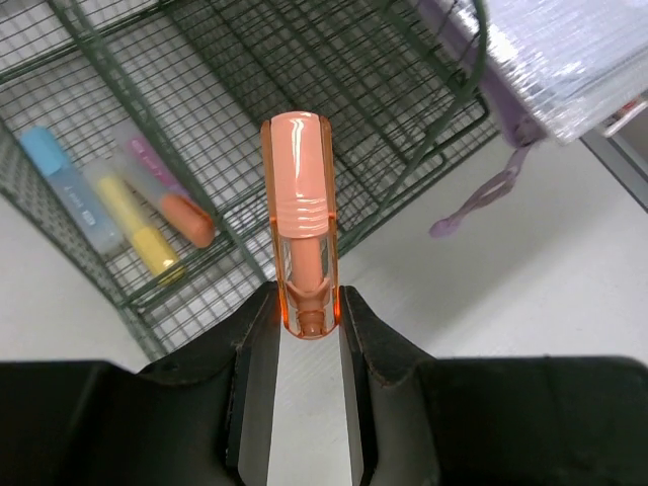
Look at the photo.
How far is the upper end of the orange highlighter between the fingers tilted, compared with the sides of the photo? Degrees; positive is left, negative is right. 5
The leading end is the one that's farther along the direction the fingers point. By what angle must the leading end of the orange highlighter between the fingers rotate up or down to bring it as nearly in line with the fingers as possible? Turn it 37° down
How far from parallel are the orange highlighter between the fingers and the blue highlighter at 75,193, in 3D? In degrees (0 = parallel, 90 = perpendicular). 32°
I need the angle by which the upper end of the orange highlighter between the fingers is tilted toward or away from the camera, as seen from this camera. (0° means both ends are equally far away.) 6° away from the camera
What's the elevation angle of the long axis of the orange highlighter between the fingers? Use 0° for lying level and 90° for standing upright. 11°
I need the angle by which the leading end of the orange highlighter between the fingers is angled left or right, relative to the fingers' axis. 6° left
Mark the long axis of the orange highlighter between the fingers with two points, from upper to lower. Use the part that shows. 294,111 and 315,339
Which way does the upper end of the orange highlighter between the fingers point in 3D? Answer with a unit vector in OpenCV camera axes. (-0.09, -0.99, 0.06)
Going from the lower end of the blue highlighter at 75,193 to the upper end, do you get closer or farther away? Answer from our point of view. Farther away
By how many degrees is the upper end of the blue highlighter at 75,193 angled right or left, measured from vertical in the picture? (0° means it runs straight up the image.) 36° left
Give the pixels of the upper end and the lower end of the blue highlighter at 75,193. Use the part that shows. 28,129 and 115,250
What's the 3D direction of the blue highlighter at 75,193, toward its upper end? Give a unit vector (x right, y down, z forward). (-0.61, -0.79, 0.07)
